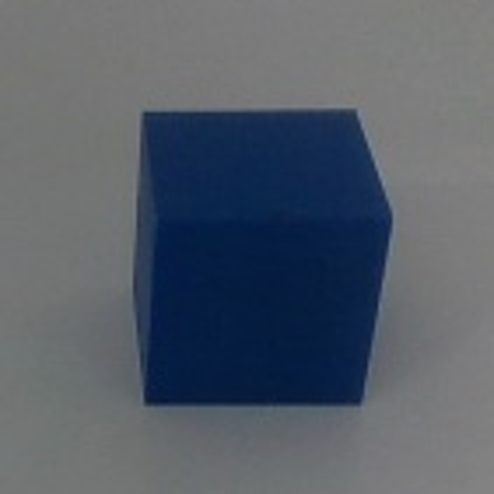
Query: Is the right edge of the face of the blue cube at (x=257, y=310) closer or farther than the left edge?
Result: farther
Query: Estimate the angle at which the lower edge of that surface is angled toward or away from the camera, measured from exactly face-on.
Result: away from the camera by 34 degrees
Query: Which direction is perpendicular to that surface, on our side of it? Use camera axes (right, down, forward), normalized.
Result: [0.14, 0.53, -0.84]
